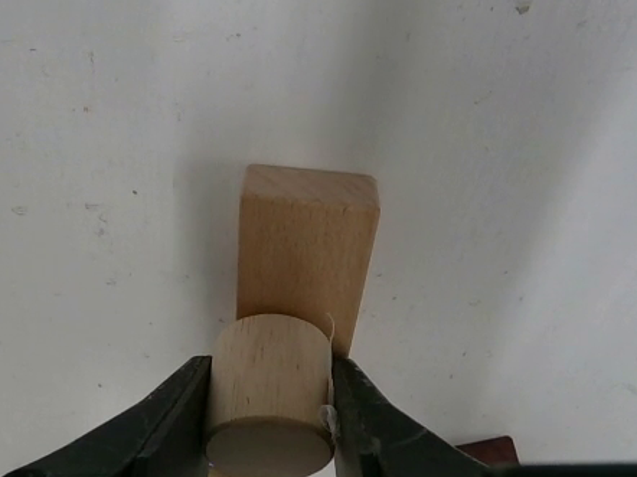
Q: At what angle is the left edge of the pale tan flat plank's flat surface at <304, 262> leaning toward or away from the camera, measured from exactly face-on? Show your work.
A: Normal (right, down, forward): (0.00, 0.55, -0.83)
Result: 2° away
